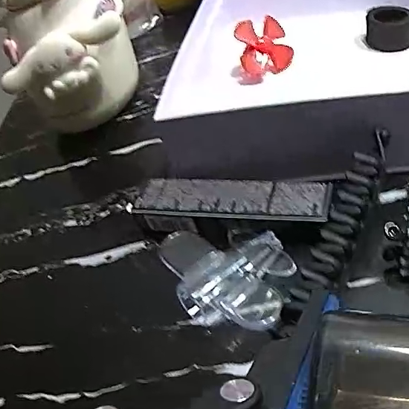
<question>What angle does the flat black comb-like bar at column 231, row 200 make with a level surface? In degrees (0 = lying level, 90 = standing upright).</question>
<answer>0 deg</answer>
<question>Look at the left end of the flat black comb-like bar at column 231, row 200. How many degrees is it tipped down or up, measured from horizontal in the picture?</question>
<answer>2 deg up</answer>
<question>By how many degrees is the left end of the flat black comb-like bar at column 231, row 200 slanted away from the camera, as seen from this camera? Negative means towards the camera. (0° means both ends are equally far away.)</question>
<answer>22</answer>
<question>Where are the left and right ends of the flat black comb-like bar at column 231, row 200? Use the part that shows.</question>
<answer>column 133, row 197 and column 330, row 203</answer>
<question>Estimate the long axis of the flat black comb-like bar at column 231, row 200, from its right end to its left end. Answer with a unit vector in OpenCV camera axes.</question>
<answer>(-0.91, -0.03, 0.41)</answer>
